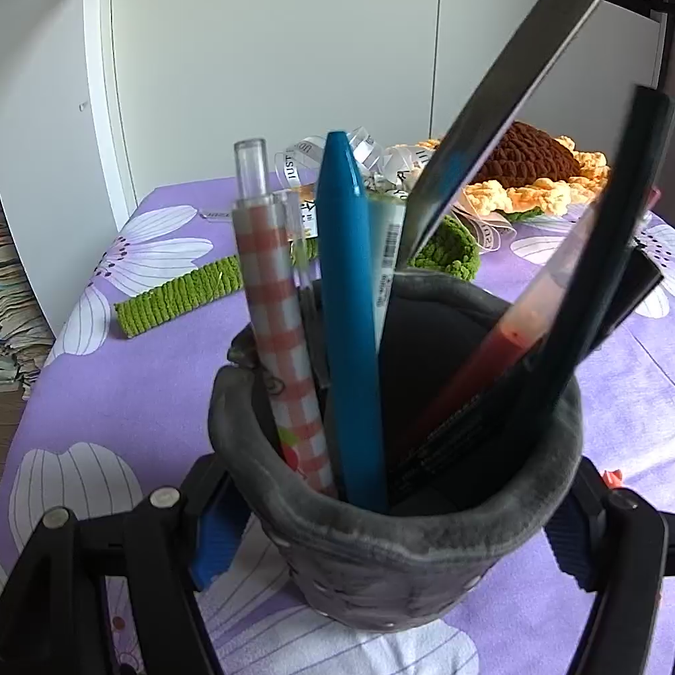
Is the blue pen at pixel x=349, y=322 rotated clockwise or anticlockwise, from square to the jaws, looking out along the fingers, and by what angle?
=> anticlockwise by 3°
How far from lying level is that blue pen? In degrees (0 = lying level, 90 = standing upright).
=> 64°
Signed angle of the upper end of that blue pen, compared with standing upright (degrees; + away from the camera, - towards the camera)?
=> 26
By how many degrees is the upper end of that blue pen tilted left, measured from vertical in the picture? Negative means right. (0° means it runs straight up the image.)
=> 4
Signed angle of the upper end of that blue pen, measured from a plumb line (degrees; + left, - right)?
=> 3
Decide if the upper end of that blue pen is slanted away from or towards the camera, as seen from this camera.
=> towards the camera
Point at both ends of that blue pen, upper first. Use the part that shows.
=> x=337, y=131 and x=367, y=513
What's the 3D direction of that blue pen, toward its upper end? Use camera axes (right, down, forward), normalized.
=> (-0.08, -0.96, -0.26)
